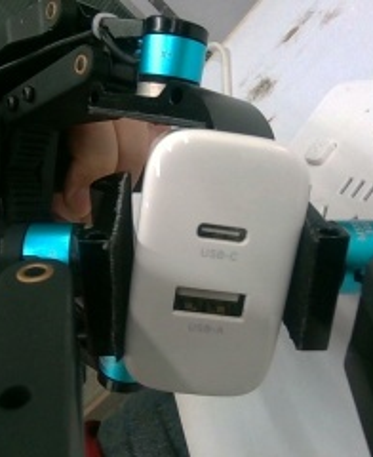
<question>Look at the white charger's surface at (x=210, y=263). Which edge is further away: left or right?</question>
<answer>right</answer>
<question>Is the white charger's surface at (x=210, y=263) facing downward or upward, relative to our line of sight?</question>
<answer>down</answer>
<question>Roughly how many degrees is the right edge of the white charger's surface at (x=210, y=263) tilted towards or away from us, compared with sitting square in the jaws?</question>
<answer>2 degrees away</answer>
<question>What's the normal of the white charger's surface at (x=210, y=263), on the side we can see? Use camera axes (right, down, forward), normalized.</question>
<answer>[0.09, 0.21, -0.97]</answer>
